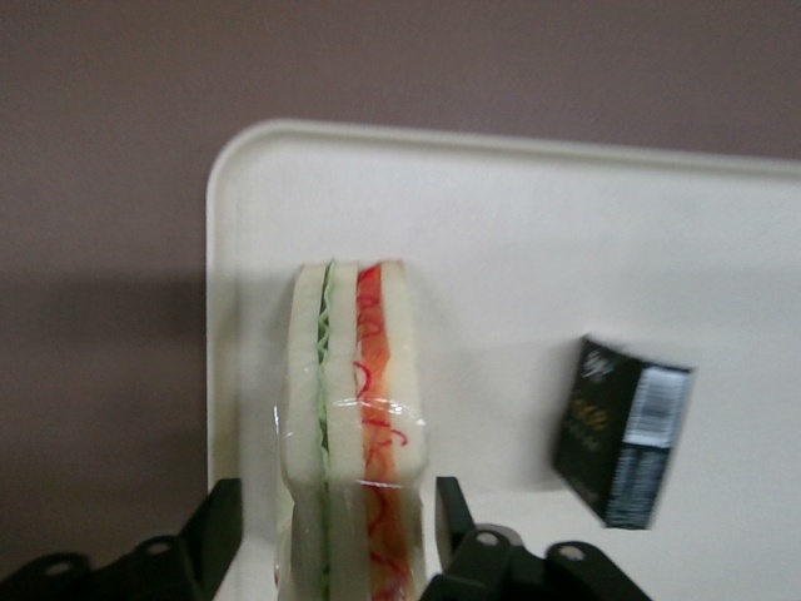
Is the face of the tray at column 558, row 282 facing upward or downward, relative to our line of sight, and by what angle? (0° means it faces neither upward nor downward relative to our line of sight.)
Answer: Downward by 5°.
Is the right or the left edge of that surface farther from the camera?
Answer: The right edge.
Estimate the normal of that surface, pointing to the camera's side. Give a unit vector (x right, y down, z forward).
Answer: [0.11, 0.11, -0.99]
